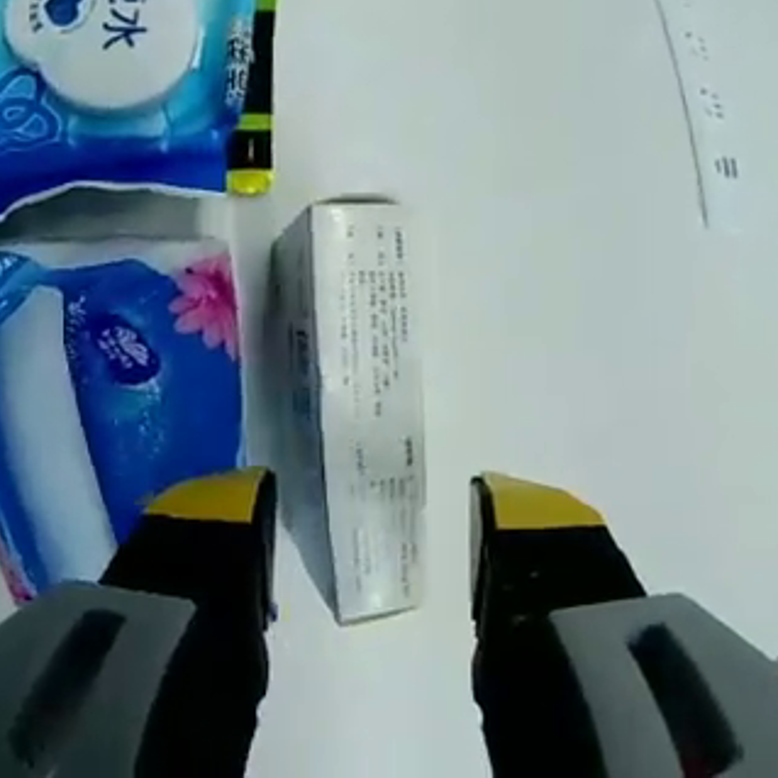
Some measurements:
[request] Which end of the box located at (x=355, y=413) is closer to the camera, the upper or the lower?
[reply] upper
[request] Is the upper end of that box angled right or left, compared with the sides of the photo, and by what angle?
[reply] 5° left
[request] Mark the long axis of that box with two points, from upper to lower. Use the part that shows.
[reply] (x=340, y=202) and (x=374, y=621)
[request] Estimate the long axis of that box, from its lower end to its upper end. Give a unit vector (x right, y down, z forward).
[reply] (-0.07, -0.98, -0.16)
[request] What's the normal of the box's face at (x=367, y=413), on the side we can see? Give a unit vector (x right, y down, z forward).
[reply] (0.41, 0.14, -0.90)
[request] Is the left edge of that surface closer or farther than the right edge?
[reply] closer
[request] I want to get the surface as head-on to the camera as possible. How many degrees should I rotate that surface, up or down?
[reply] turn it 12° up
